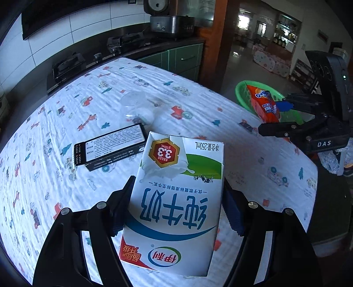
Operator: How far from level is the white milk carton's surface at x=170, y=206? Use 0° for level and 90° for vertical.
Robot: 3°.
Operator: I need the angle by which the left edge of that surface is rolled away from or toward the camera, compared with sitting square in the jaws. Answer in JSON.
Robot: {"direction": "toward", "degrees": 1}
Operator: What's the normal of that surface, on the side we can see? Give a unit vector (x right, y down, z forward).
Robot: [0.02, -0.55, -0.84]
